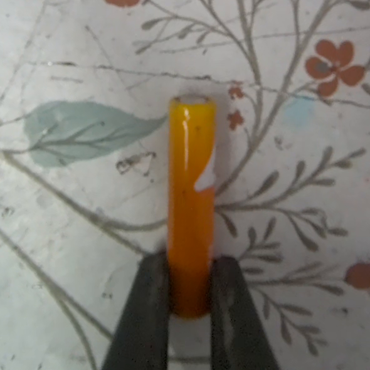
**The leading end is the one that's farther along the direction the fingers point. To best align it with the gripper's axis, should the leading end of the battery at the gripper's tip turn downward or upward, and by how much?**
Turn it down by 68°

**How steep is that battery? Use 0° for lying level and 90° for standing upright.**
1°

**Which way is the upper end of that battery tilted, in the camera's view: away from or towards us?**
Towards

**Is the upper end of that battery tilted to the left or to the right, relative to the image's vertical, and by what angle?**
0°

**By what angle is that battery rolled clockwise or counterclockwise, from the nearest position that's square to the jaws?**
0°

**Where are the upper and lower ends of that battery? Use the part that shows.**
(191, 99) and (190, 318)

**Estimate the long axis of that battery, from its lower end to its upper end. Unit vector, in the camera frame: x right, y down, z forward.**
[0.00, -0.92, -0.38]

